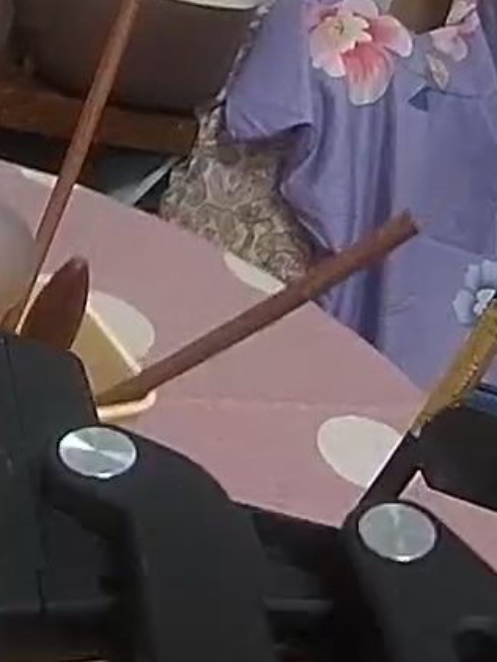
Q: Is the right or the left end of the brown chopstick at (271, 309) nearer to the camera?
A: right
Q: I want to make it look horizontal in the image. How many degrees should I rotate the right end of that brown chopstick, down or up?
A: turn it 31 degrees down
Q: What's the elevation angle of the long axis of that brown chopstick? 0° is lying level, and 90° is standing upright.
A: 56 degrees
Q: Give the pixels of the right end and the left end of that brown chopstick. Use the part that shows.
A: (414, 219) and (123, 392)
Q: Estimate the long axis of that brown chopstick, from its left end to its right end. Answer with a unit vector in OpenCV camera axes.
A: [0.82, -0.46, -0.34]
